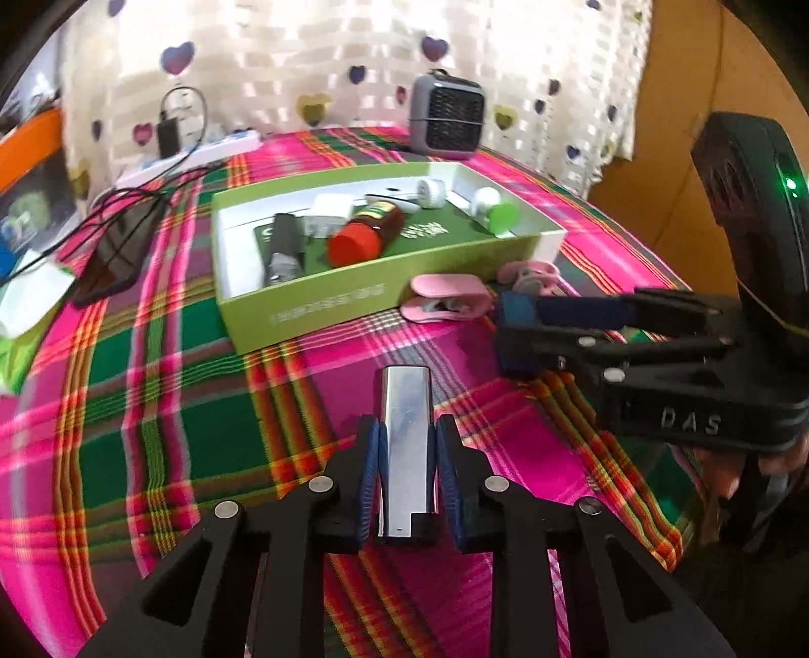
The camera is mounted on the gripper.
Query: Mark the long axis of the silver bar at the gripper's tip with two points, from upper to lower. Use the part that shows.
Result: 409,364 and 407,544
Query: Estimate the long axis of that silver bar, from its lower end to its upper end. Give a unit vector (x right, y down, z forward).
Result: (0.01, -0.74, 0.67)
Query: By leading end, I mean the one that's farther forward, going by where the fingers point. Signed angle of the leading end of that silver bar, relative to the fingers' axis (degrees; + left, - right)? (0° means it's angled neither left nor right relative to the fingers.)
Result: -1
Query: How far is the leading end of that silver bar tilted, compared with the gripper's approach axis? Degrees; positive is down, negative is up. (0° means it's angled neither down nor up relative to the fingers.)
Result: -35
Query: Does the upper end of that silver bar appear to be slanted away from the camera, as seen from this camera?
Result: Yes.
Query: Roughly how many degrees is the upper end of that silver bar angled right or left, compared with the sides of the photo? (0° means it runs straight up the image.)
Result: 0°.
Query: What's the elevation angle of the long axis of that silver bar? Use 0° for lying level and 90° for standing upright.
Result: 1°.
